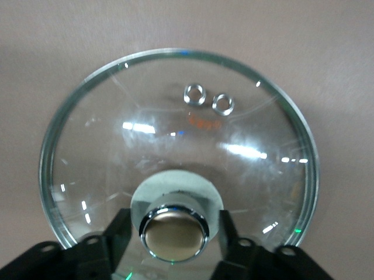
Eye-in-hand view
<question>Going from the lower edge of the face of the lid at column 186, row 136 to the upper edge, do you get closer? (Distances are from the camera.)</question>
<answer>Yes.</answer>
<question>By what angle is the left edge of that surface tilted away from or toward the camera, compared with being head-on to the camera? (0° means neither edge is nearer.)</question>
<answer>0°.</answer>
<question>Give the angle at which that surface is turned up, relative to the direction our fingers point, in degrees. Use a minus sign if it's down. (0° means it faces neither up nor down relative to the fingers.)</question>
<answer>-11</answer>
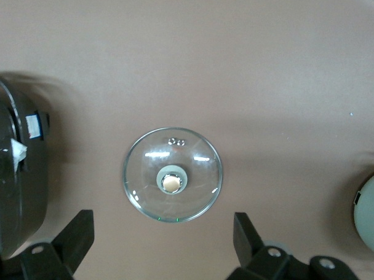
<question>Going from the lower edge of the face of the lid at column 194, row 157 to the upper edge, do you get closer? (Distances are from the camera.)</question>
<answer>Yes.</answer>
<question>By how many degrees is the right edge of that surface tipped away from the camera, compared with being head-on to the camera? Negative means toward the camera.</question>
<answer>4</answer>
